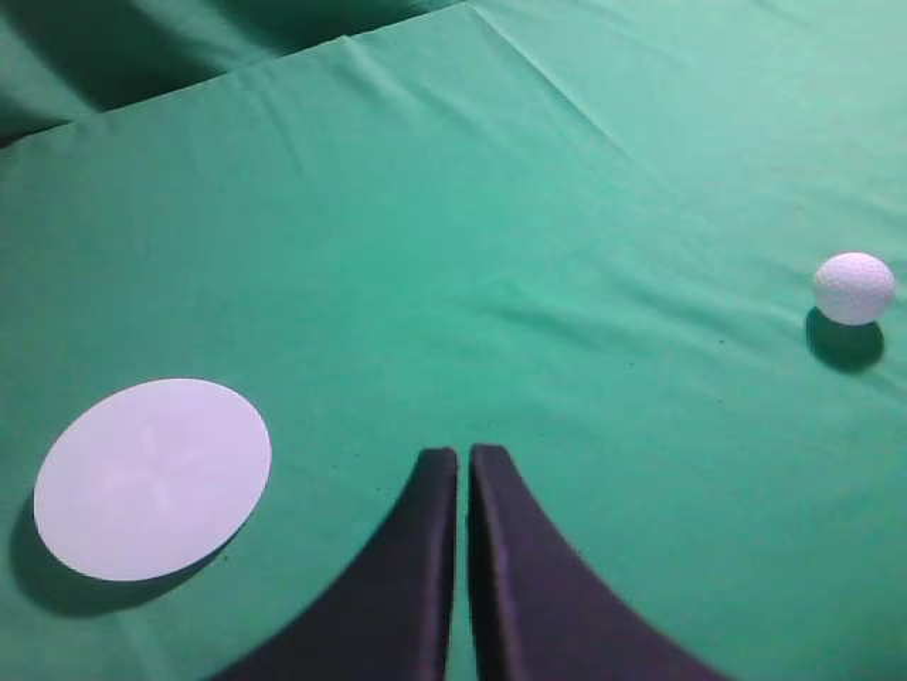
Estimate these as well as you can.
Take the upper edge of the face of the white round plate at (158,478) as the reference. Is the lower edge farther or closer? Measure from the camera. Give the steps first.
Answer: Normal (right, down, forward): (-0.01, -0.62, -0.78)
Result: Closer
